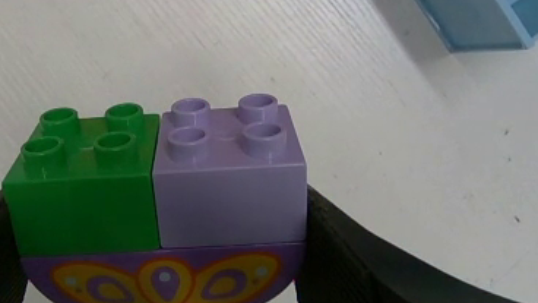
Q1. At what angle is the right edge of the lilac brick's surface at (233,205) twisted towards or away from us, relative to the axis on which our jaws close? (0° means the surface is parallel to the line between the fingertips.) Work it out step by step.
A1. Normal (right, down, forward): (0.13, 0.39, -0.91)
Line between the fingertips: (0.99, 0.01, 0.14)
Result: 0°.

